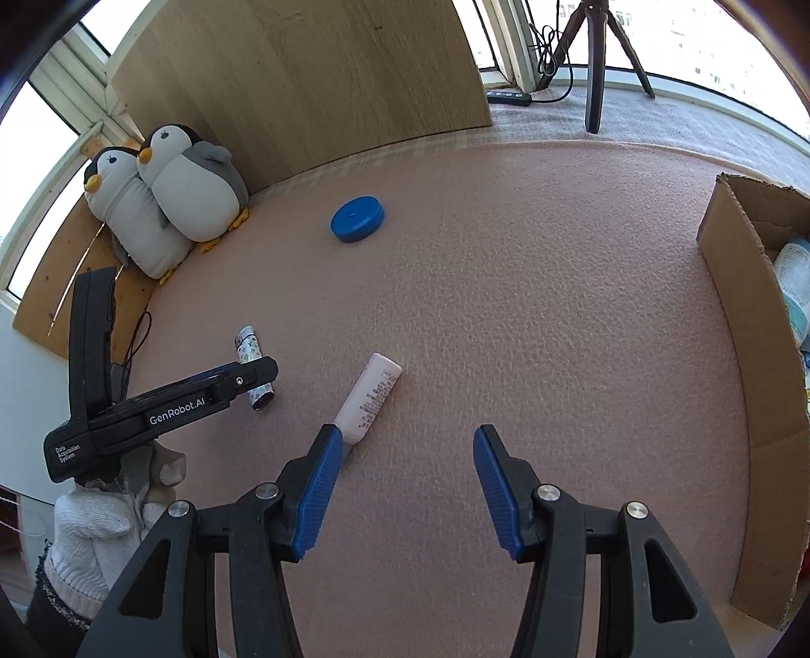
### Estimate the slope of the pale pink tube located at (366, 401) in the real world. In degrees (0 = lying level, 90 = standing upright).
2°

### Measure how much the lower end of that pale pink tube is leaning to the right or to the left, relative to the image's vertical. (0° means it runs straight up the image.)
to the left by 31°

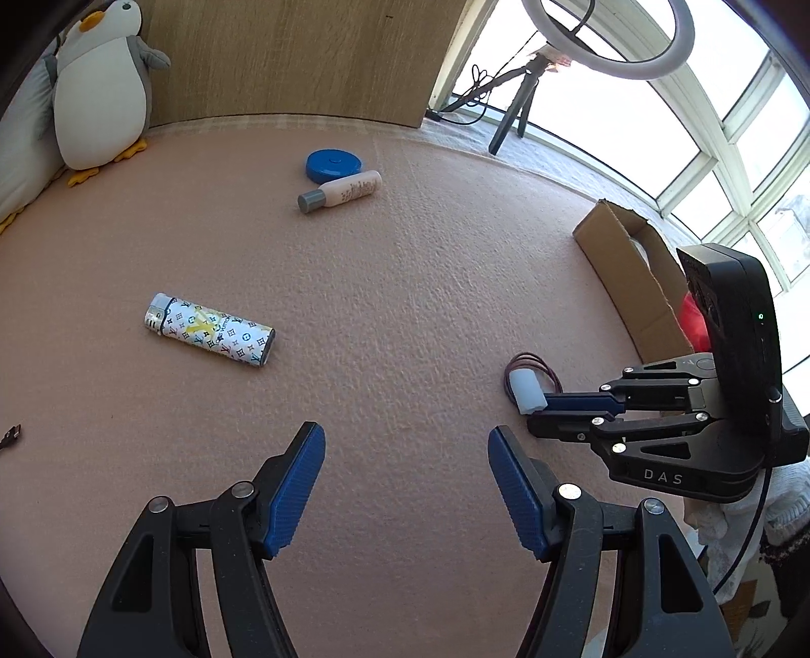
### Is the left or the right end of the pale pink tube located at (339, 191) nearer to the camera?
the left end

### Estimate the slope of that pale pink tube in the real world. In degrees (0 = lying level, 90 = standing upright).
3°

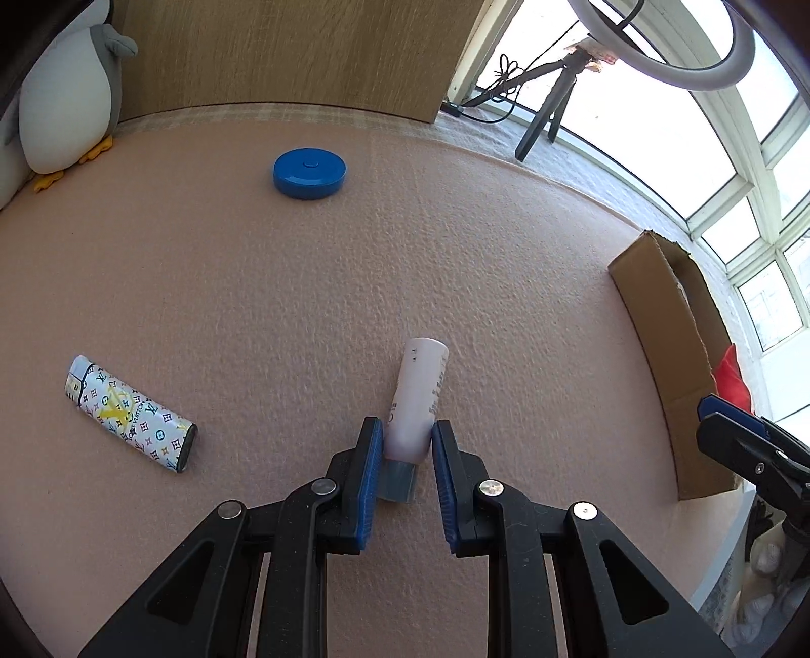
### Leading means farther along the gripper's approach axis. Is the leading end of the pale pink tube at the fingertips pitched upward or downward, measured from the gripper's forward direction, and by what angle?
upward by 44°

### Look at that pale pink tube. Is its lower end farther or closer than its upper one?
closer

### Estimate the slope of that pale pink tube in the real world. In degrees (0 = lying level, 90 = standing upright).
1°

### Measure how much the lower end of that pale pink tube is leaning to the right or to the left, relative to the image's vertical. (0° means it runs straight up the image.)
to the left by 14°

